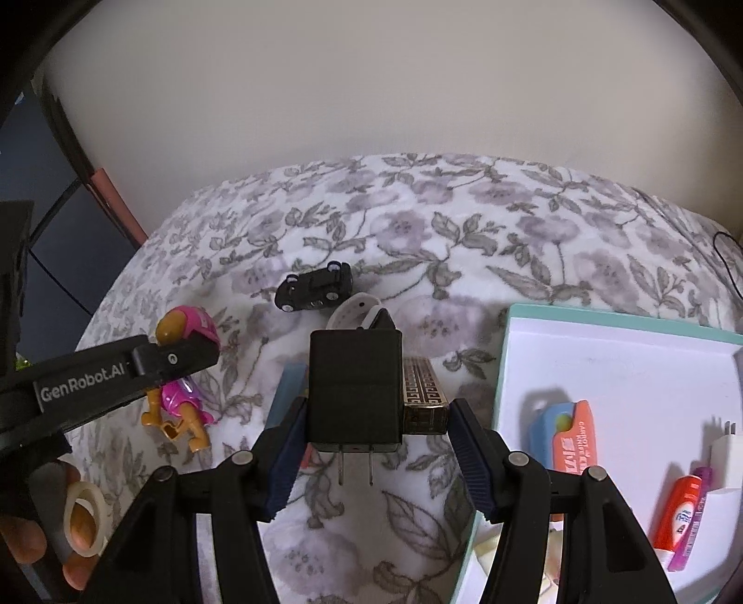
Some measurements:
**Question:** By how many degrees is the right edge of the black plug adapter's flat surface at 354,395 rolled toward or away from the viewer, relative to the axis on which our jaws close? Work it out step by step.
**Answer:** Normal (right, down, forward): x=-0.03, y=-0.49, z=-0.87
Line between the fingertips: x=1.00, y=0.00, z=-0.02
Result: 1 degree toward.

